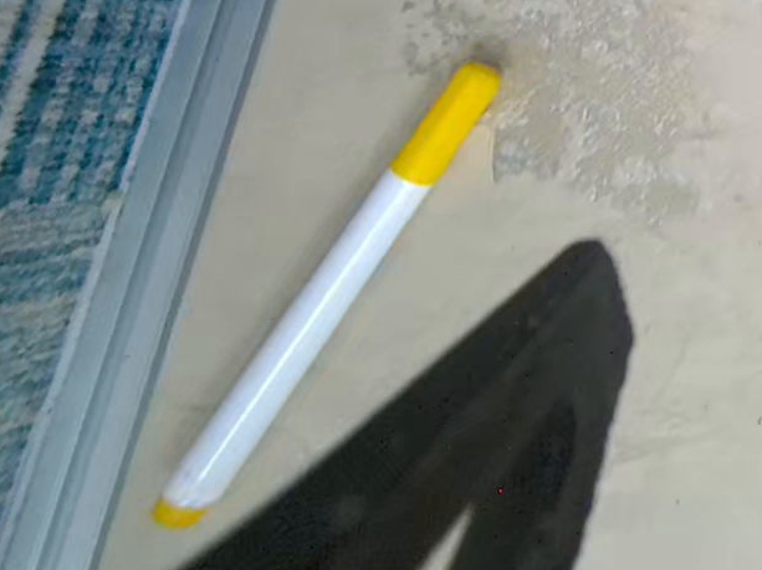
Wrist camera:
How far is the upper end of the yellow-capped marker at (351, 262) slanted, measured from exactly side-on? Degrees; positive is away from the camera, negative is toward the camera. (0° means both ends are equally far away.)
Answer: -23
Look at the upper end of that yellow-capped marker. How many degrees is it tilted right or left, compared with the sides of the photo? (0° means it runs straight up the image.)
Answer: Right by 35 deg
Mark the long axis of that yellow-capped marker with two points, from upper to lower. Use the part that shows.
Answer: (489, 66) and (164, 525)
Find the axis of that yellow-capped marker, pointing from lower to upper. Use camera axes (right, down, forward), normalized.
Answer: x=0.44, y=-0.81, z=-0.39
